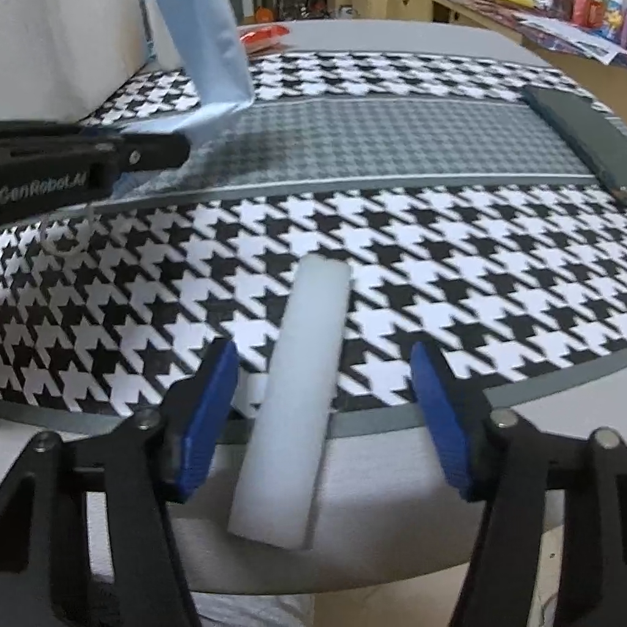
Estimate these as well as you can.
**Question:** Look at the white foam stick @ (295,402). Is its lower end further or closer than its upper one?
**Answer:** Closer

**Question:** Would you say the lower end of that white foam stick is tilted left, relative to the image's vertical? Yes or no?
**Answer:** Yes

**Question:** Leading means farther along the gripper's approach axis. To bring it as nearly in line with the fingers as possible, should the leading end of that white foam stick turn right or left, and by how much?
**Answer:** Turn it 12° left

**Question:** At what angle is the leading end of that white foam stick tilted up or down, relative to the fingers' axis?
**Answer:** 35° up

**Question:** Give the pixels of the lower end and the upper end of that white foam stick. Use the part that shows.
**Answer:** (263,543) and (327,257)

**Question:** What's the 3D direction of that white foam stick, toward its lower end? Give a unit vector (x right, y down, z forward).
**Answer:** x=-0.19, y=0.85, z=-0.50

